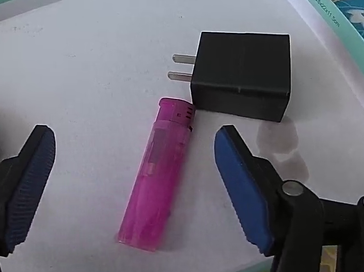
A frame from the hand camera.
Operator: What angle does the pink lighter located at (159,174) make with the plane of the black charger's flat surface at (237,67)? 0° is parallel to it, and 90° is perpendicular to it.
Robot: 0°
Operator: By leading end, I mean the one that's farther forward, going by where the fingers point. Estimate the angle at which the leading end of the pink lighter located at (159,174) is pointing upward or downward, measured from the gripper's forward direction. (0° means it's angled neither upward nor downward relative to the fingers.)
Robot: 43° upward
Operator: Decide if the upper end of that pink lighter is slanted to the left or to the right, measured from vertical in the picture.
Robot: to the right
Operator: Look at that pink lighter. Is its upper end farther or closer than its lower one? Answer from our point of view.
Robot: farther
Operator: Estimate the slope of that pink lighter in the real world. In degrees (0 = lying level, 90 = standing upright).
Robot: 2°
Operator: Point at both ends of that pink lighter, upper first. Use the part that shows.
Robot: (179,98) and (137,248)
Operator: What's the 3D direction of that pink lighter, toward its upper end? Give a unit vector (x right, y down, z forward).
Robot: (0.21, -0.92, 0.32)
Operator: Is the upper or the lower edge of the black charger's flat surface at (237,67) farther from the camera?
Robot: the upper edge
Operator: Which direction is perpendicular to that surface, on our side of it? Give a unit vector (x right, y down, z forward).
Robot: (-0.12, -0.35, -0.93)
